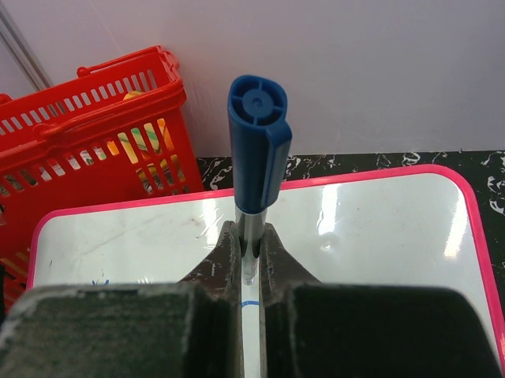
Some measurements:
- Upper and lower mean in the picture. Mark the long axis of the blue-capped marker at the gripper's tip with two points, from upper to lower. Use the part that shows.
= [265, 76] and [246, 283]
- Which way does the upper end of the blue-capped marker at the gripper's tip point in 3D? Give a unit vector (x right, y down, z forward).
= (0.04, -0.48, -0.88)
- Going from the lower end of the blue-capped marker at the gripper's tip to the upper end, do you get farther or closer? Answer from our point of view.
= closer
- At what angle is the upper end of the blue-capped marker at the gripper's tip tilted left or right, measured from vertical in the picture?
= right by 5°
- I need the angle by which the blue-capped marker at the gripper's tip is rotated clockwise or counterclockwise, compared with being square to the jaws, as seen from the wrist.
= clockwise by 3°
